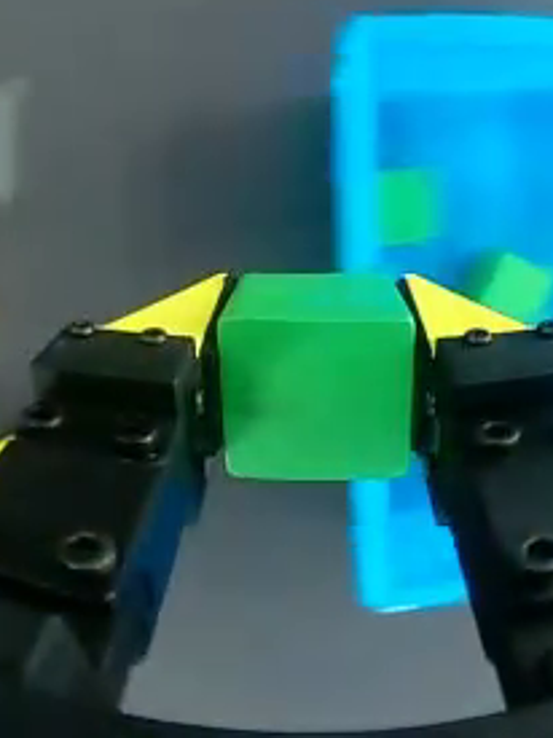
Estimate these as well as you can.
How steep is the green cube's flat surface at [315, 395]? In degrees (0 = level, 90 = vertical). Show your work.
Normal (right, down, forward): x=-0.10, y=0.40, z=-0.91
Up: x=0.00, y=0.20, z=-0.98
Result: 13°.
